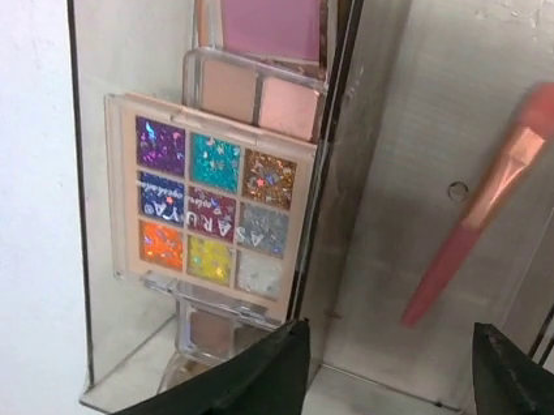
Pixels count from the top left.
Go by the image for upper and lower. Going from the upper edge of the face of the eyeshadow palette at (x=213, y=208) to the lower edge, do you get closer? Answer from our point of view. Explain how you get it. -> Normal (right, down, forward): (-0.38, 0.36, -0.85)
Result: no
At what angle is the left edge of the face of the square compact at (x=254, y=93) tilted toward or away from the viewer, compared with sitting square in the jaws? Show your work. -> Normal (right, down, forward): (-0.35, 0.04, -0.94)
Line between the fingertips: (0.97, -0.02, -0.25)
Result: away by 6°
